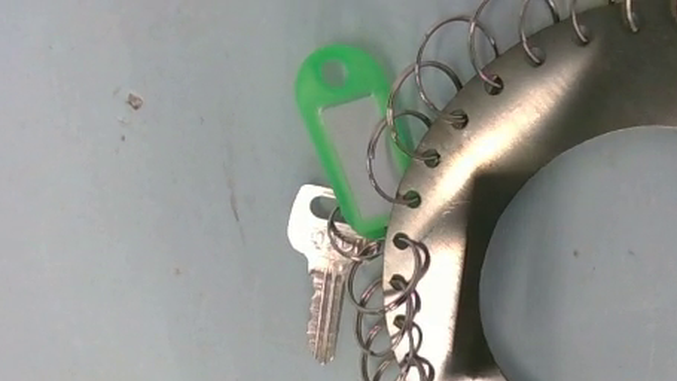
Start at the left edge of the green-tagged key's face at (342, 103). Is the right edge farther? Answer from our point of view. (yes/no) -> No
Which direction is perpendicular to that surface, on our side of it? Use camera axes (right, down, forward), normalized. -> (-0.22, 0.22, -0.95)
